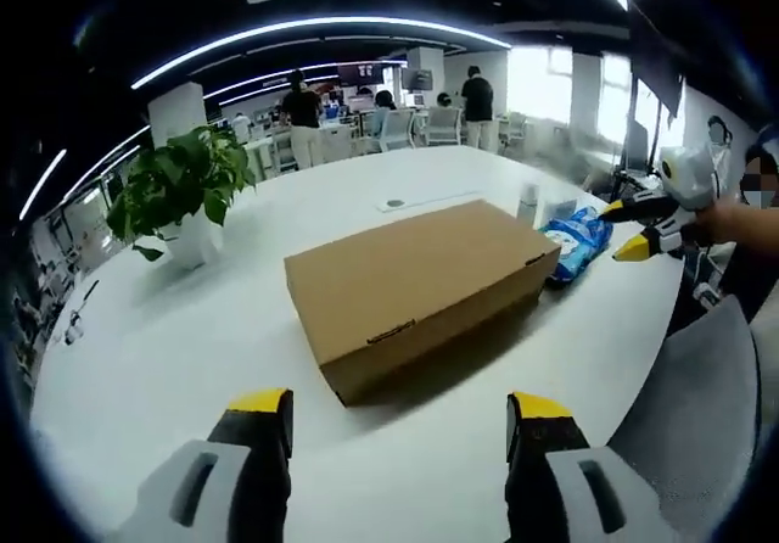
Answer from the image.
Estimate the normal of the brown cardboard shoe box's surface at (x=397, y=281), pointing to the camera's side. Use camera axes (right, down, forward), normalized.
x=-0.08, y=-0.78, z=-0.62
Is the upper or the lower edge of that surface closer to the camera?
lower
